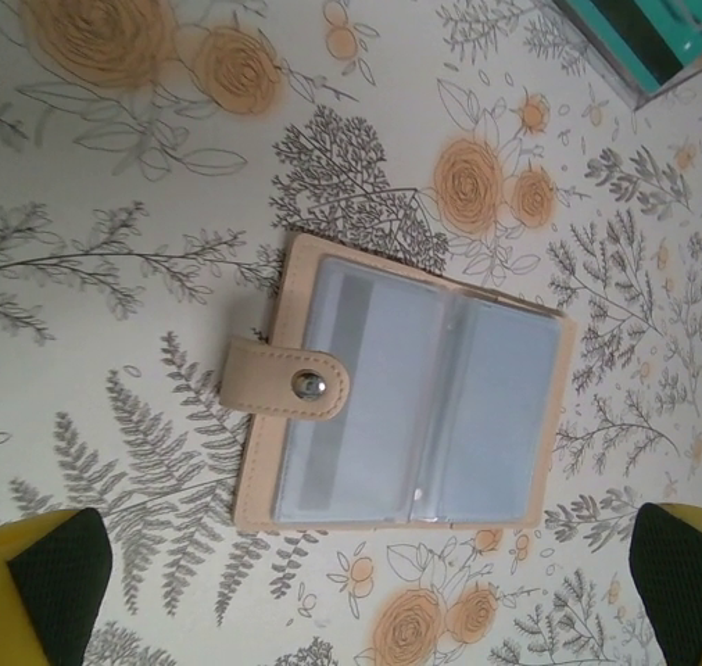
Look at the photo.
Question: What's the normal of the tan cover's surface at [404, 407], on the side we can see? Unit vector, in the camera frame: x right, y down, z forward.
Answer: [0.48, 0.10, -0.87]

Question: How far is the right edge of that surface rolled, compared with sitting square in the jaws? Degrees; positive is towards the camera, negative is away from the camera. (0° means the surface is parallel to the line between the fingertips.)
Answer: -30

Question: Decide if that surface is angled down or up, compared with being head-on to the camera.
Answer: down

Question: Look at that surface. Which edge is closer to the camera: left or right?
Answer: left

